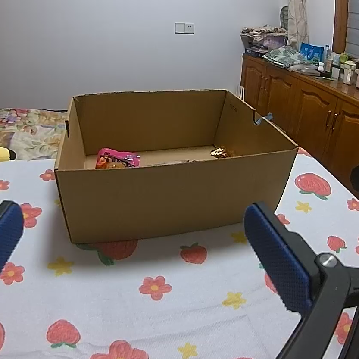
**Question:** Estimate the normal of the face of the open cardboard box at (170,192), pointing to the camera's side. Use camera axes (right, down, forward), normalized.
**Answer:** x=0.27, y=0.63, z=-0.73

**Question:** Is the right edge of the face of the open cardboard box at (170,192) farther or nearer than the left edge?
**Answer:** Farther.

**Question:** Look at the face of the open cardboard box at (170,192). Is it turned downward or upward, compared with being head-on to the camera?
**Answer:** Downward.

